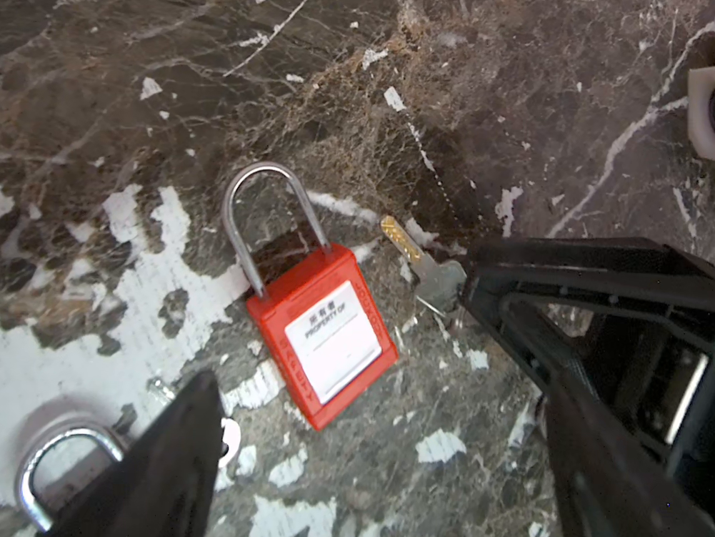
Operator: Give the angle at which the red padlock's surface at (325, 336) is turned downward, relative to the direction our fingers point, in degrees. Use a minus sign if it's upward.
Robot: -29
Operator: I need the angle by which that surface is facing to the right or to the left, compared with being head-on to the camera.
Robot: 25 degrees to the right
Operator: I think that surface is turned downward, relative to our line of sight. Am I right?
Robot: yep
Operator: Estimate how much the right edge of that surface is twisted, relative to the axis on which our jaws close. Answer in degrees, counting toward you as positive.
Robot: -29
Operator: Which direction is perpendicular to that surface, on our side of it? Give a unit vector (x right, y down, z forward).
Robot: [0.45, 0.21, -0.87]
